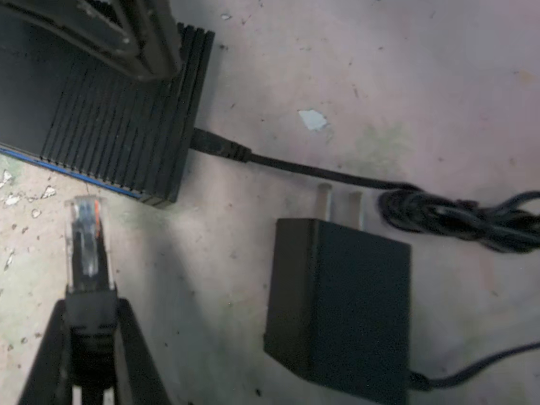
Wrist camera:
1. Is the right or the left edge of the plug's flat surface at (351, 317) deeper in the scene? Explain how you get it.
Normal (right, down, forward): (0.48, -0.07, -0.87)
Result: Right
